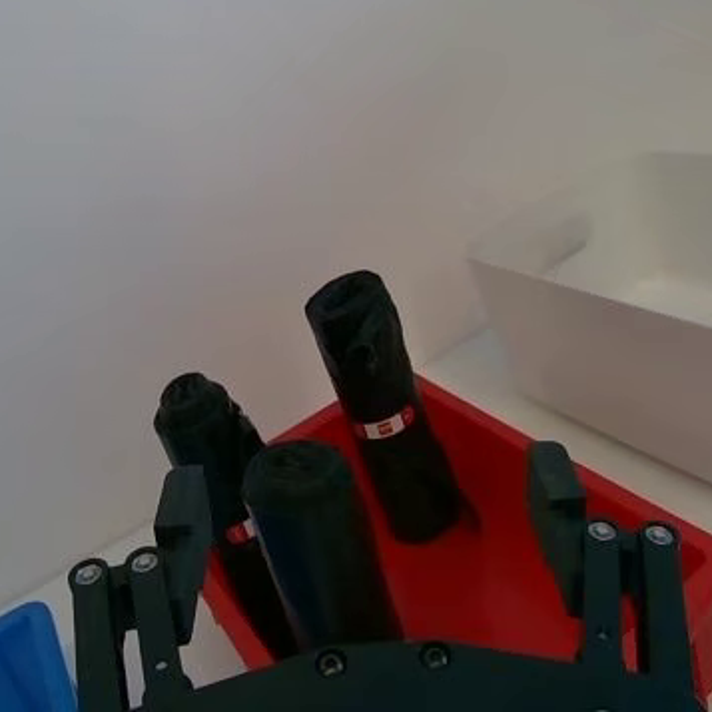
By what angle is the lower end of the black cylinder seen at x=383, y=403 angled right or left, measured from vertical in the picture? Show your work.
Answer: Ends: lower x=433, y=537; upper x=336, y=278
Result: 21° right.
